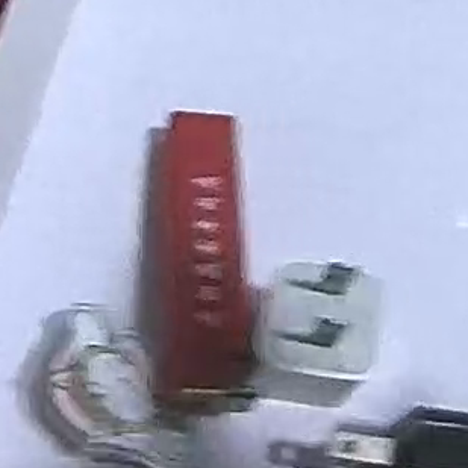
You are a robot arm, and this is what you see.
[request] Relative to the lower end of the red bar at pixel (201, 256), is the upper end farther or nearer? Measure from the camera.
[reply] farther
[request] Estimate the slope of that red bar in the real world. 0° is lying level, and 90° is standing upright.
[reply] 1°
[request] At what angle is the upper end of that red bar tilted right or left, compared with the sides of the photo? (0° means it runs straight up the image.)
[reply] left by 4°
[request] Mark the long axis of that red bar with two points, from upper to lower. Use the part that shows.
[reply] (192, 111) and (210, 401)
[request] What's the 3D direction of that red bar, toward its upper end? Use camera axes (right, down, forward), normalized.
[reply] [-0.08, -0.90, 0.42]
